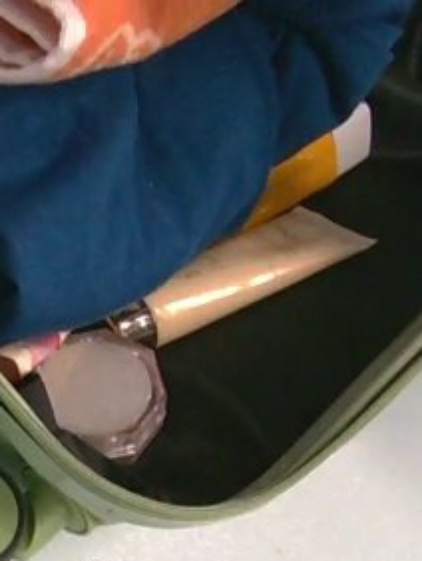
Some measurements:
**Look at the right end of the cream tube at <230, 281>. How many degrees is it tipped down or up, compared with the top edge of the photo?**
Up by 28°.

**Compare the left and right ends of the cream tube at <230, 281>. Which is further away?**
Right.

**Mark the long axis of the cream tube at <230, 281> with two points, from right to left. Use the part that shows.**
<359, 213> and <117, 340>

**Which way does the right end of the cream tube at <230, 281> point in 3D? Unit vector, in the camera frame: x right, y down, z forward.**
[0.72, -0.37, 0.58]

